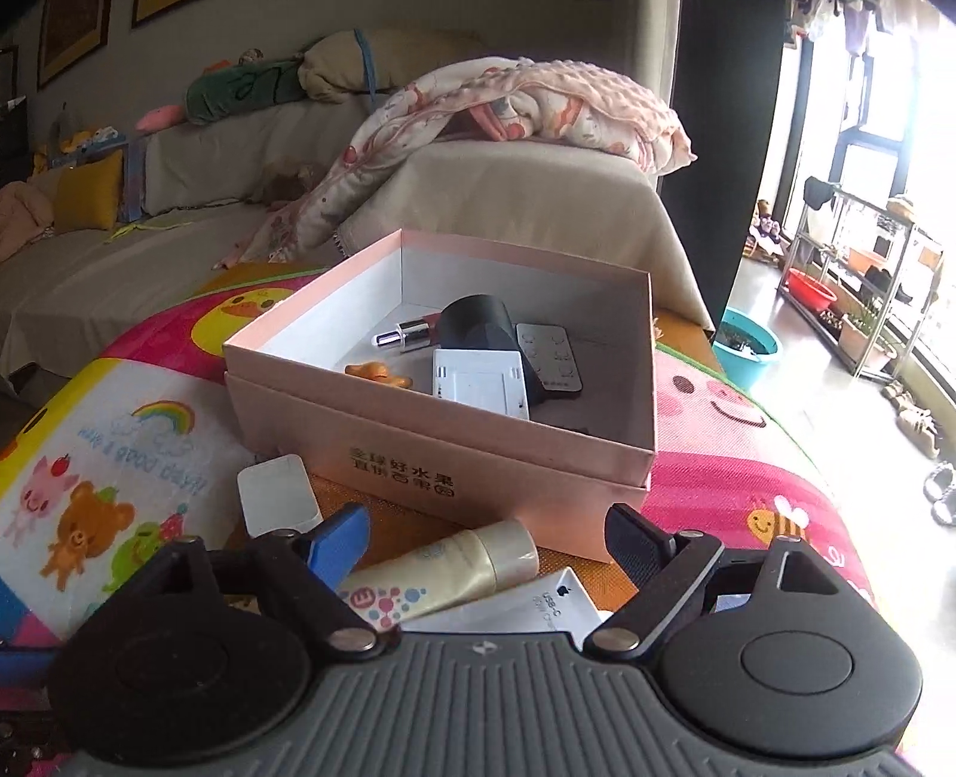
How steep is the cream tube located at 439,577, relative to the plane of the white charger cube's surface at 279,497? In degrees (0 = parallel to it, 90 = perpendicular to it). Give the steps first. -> Ends: left 344,608; right 533,542
Axis, right to left (right, down, forward): x=-0.90, y=0.21, z=-0.39
Other normal: x=0.05, y=-0.80, z=-0.60
Result: 1 degree
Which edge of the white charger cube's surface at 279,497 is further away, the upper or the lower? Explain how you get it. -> Normal (right, down, forward): x=0.05, y=-0.80, z=-0.60
Result: The upper edge
